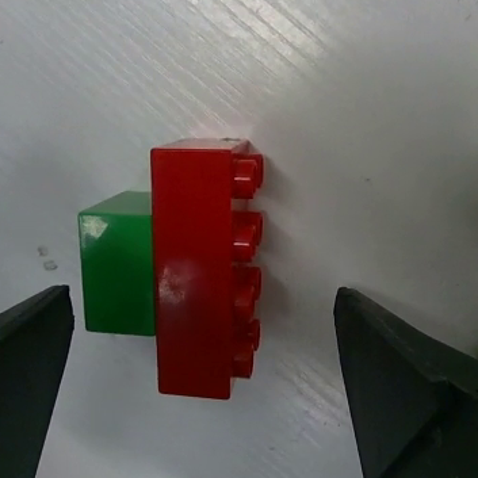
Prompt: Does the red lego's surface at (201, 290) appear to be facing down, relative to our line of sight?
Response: Yes.

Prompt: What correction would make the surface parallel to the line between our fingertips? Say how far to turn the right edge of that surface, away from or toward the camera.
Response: Turn it away from the camera by 10°.

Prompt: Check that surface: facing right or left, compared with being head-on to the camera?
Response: Left.

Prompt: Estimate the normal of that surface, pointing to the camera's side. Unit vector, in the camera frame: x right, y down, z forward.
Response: (-0.15, 0.25, -0.96)

